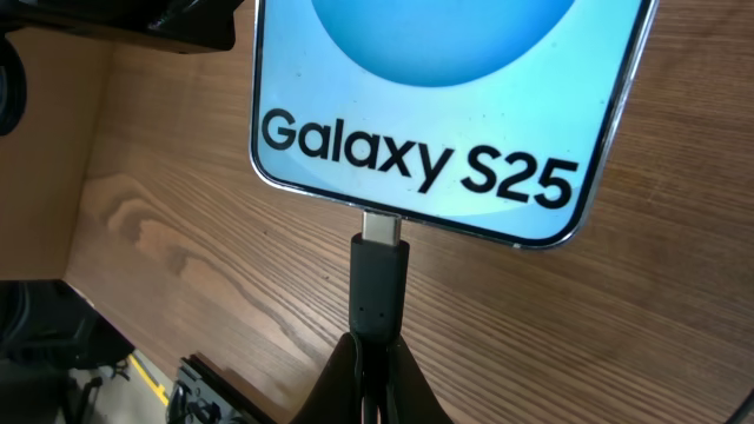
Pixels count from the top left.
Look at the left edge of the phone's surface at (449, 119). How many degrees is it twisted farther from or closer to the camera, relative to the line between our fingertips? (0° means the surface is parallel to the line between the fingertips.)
Farther by 17 deg.
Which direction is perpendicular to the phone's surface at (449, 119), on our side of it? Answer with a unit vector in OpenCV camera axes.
(-0.29, 0.19, -0.94)
